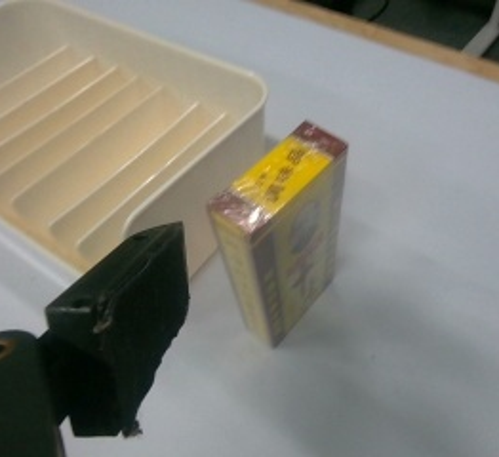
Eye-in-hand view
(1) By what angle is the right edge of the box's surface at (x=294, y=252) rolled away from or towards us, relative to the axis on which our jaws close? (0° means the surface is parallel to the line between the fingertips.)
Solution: Away by 51 degrees.
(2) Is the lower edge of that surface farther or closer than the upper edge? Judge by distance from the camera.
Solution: Farther.
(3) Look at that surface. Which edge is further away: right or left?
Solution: Right.
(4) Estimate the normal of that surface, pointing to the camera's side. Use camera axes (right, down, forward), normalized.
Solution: [0.72, 0.53, -0.46]
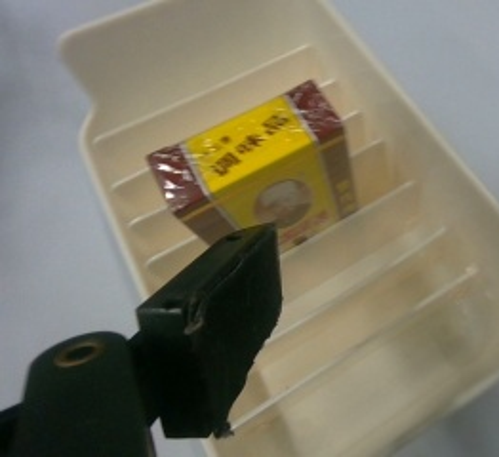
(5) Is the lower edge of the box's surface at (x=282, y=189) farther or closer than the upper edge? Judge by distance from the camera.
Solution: Farther.
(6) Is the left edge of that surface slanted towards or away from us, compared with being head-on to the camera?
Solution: Towards.
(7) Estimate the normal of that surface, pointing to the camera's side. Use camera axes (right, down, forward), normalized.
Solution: [0.41, 0.77, -0.48]
